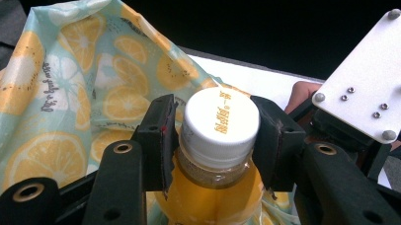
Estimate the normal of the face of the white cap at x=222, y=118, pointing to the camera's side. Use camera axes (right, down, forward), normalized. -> x=0.12, y=-0.66, z=-0.74
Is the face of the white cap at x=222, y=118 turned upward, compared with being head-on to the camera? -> yes
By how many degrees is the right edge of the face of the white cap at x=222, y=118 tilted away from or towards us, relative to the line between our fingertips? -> away by 5 degrees
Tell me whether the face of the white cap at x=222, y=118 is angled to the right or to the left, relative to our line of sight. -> right
